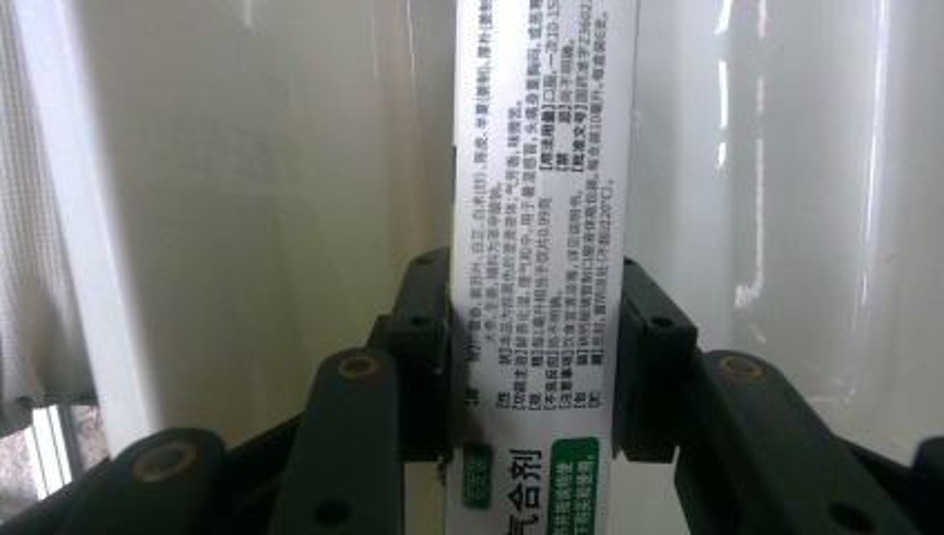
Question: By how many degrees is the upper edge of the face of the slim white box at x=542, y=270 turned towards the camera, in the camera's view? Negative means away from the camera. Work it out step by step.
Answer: Normal (right, down, forward): [-0.01, 0.09, -1.00]
Result: 6

